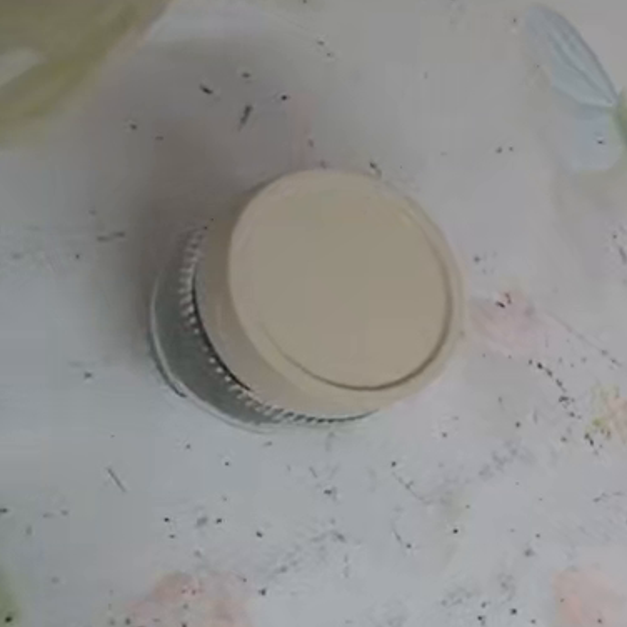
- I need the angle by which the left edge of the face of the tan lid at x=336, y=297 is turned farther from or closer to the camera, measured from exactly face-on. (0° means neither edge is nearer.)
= Closer by 29 degrees
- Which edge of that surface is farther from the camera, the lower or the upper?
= Upper
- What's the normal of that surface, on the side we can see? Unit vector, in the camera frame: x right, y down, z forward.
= (0.47, -0.19, -0.86)
